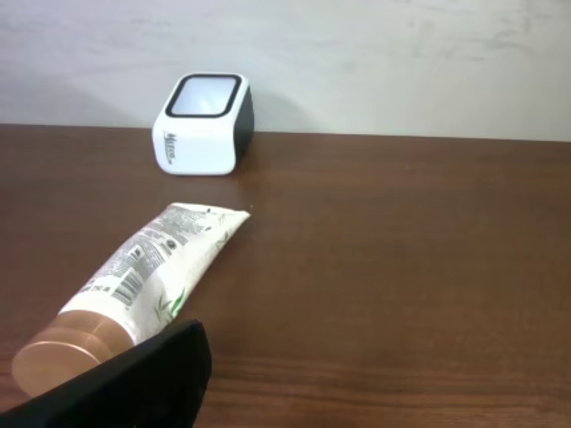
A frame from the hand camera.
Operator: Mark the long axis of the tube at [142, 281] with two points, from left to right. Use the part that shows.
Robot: [28, 393] and [228, 196]
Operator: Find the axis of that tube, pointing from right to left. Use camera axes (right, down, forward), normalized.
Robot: [-0.22, 0.38, -0.90]
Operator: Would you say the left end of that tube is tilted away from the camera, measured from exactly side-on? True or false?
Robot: False
